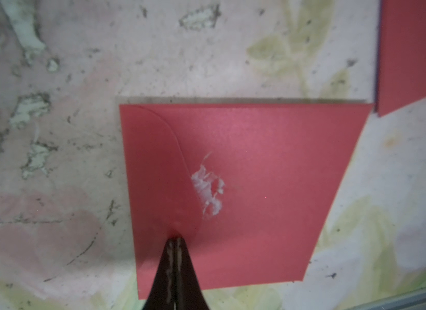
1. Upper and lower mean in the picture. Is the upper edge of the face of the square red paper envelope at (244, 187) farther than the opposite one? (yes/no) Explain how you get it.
Normal (right, down, forward): [0.28, 0.37, -0.88]
Result: No
